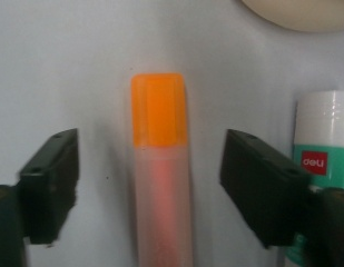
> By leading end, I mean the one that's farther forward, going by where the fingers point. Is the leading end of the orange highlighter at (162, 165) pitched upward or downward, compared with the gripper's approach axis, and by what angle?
up by 71°
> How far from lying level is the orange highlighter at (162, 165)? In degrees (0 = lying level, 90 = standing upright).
1°
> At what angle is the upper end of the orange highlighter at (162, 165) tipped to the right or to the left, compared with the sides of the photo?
left by 4°
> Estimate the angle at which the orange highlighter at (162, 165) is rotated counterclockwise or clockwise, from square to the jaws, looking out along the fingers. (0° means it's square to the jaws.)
CCW by 4°
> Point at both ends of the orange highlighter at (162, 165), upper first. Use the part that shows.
(156, 72) and (168, 266)
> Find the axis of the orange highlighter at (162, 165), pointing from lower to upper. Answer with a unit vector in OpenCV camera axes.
x=-0.07, y=-1.00, z=0.01
